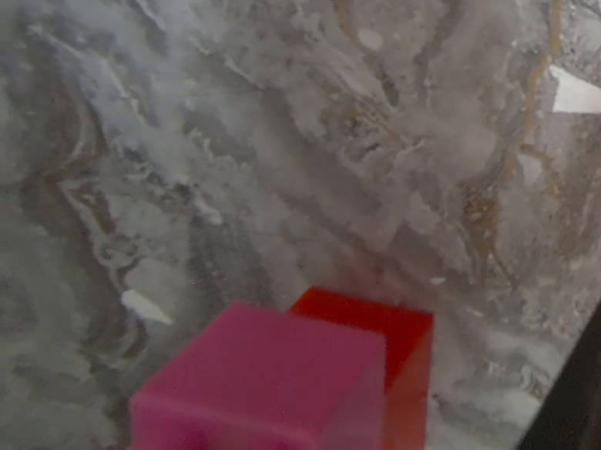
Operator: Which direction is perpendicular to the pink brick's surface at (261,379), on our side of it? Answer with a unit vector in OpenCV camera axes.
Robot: [-0.12, -0.74, -0.66]
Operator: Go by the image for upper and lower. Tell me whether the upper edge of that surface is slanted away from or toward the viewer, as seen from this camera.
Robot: Away.
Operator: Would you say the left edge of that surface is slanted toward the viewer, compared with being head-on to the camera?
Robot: No.
